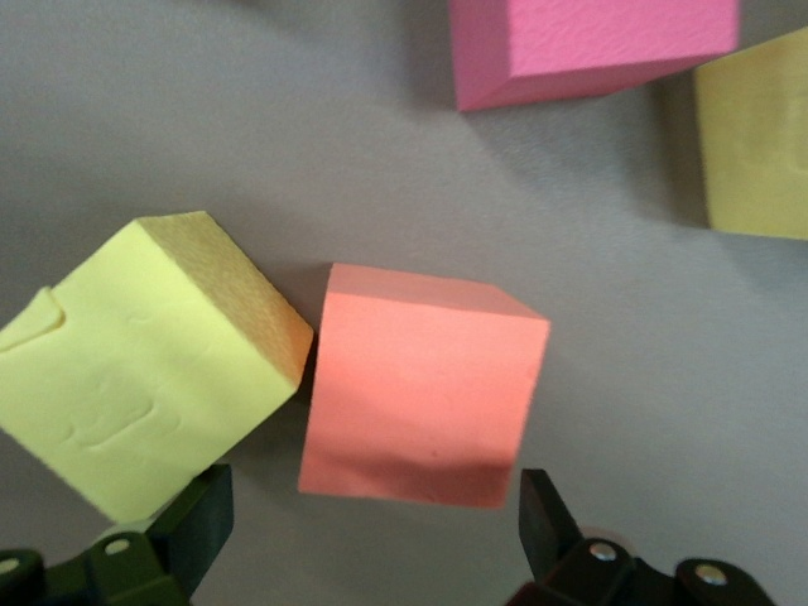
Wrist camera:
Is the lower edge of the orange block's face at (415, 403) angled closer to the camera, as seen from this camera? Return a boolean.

False

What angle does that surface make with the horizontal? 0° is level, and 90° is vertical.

0°.

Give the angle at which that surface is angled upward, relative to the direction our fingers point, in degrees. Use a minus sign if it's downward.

-8

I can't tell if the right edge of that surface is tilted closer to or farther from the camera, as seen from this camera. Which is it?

Farther.

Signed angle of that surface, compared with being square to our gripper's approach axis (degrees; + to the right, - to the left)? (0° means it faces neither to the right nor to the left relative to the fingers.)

7

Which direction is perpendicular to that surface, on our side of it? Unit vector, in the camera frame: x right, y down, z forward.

[0.11, 0.20, -0.97]

